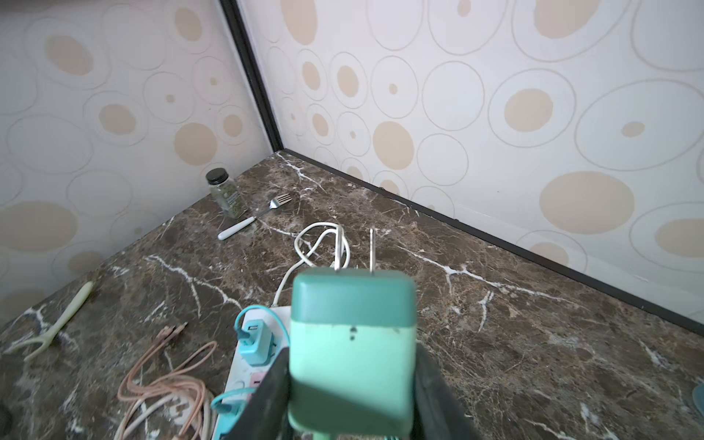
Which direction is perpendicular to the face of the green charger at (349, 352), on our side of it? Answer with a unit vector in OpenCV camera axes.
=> [-0.03, -0.11, -0.99]
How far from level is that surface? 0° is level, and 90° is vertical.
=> 39 deg
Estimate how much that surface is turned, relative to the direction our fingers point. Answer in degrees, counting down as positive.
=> -34
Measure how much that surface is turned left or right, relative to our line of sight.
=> 2 deg left
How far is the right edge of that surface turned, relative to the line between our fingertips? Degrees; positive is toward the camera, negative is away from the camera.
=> 2
